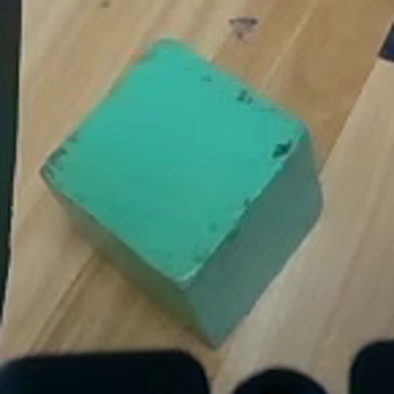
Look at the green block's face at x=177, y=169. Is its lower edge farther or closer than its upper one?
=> Closer
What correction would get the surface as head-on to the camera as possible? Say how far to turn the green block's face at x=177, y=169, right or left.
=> Turn it 14 deg right
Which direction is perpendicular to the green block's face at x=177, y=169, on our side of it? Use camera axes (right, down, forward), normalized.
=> (-0.20, -0.36, -0.91)
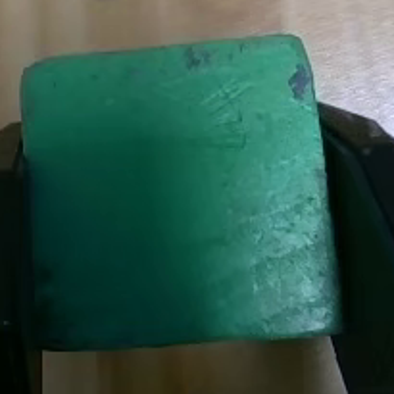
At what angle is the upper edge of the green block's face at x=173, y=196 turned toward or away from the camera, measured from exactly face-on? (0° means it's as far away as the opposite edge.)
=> 5 deg away from the camera
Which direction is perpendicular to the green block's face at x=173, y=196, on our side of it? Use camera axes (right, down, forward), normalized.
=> (0.05, -0.09, -0.99)
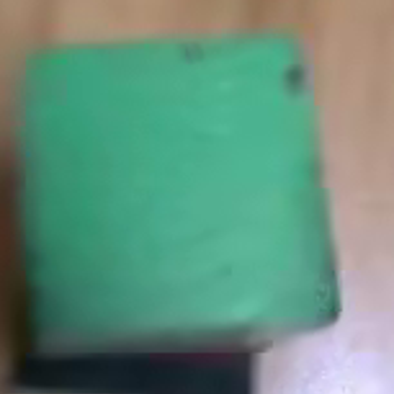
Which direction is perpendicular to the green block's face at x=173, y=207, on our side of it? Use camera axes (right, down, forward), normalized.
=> (0.12, -0.20, -0.97)
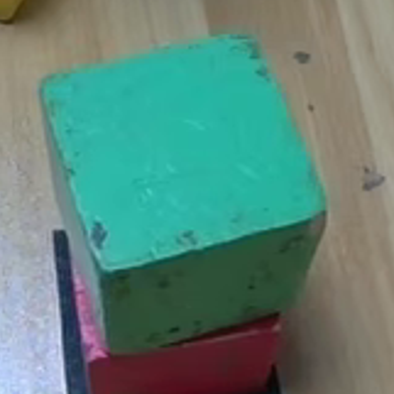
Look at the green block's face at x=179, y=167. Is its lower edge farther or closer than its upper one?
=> Closer
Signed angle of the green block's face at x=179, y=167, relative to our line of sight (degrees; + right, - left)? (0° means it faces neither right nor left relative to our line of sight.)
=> 2
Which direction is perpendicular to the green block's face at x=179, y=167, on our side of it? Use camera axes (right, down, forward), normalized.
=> (0.04, -0.53, -0.85)
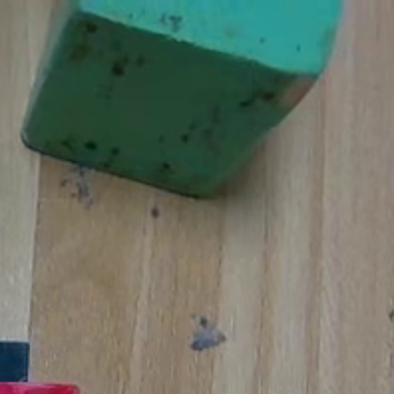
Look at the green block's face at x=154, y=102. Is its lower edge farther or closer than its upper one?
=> Farther
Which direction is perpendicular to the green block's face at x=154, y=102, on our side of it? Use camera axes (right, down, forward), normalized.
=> (-0.14, 0.81, -0.56)
